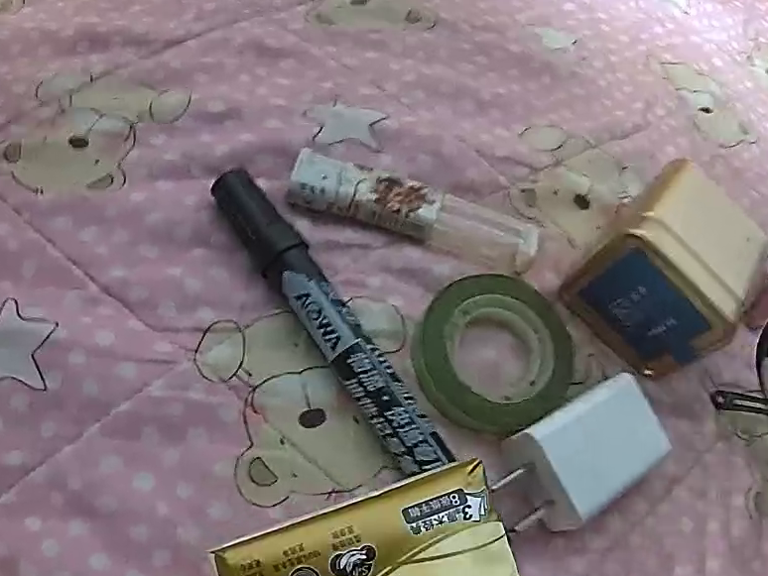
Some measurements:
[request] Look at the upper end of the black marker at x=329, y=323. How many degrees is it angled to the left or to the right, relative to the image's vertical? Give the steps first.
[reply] Ends: upper x=223, y=173; lower x=434, y=475
Result: 35° left
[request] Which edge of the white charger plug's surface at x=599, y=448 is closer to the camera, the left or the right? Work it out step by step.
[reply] Normal (right, down, forward): x=0.24, y=-0.44, z=-0.87
Result: left
